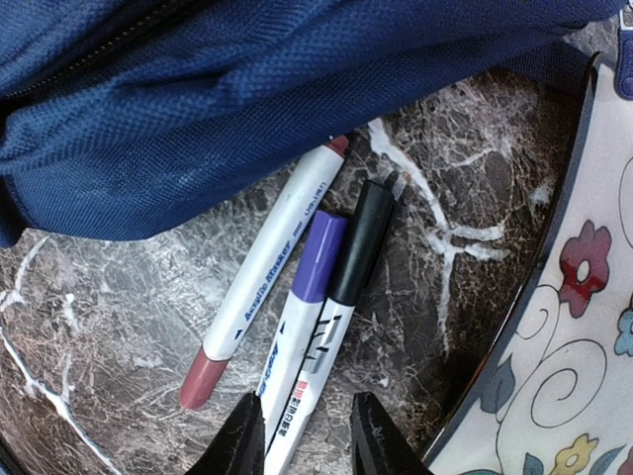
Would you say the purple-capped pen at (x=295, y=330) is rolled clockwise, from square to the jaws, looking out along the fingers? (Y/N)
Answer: Y
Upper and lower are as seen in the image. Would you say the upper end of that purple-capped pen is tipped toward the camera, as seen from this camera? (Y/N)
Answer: Y
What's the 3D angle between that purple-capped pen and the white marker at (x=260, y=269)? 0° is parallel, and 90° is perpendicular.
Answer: 13 degrees
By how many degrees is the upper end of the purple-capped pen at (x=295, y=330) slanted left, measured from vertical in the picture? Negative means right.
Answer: -18
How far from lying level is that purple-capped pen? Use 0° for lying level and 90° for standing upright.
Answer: 0 degrees
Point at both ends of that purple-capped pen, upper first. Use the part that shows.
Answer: (x=333, y=214) and (x=256, y=445)
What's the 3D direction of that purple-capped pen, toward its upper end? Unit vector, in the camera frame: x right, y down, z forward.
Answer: [0.30, -0.94, -0.14]
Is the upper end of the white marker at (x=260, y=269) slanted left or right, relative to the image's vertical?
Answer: right
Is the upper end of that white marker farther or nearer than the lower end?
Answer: nearer
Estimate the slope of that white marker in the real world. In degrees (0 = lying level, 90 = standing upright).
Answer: 1 degree
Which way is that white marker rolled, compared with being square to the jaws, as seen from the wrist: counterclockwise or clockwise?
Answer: clockwise
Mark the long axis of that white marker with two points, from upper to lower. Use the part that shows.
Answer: (x=338, y=133) and (x=186, y=407)
